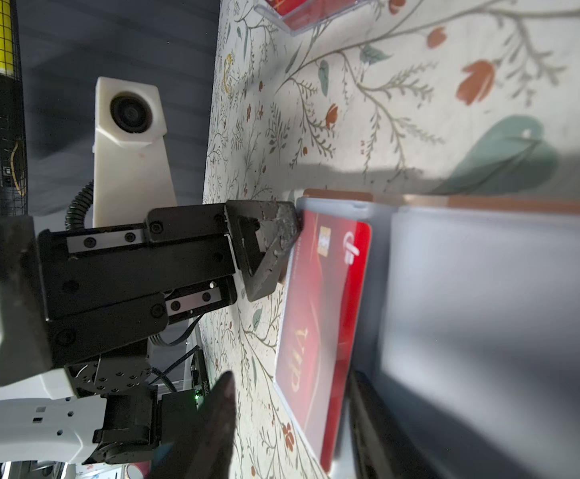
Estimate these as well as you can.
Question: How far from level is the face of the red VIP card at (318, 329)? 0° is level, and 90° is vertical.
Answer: 2°.

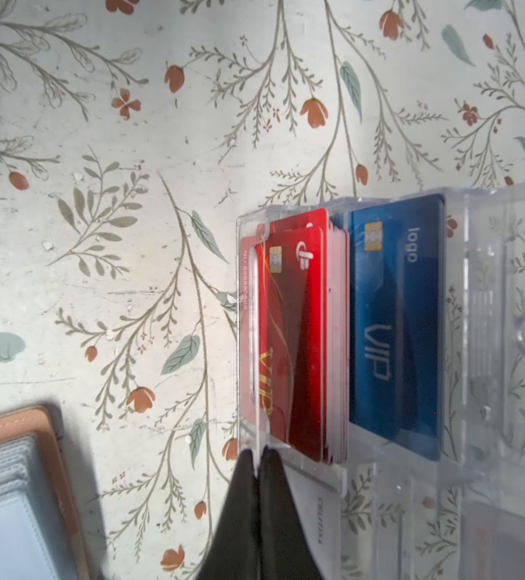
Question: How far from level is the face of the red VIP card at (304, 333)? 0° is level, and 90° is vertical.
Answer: 66°.

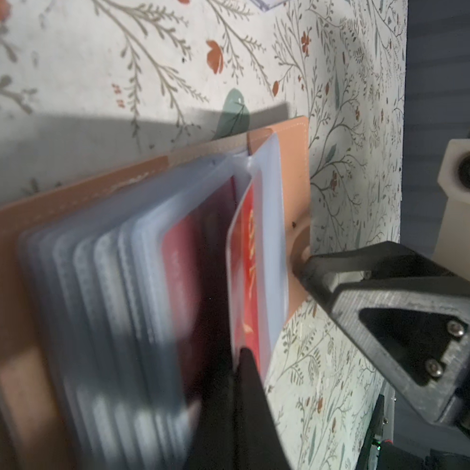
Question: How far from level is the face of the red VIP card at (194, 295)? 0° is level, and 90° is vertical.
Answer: 13°.

